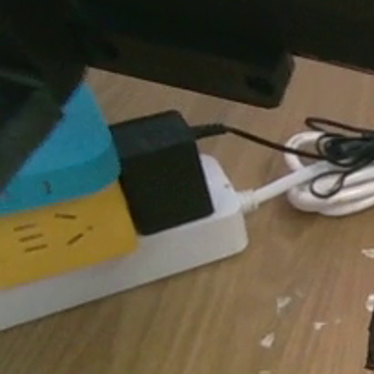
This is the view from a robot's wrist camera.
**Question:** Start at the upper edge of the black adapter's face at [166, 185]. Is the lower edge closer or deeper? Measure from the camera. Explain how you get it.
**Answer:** Normal (right, down, forward): (0.38, 0.58, -0.72)
Result: Deeper

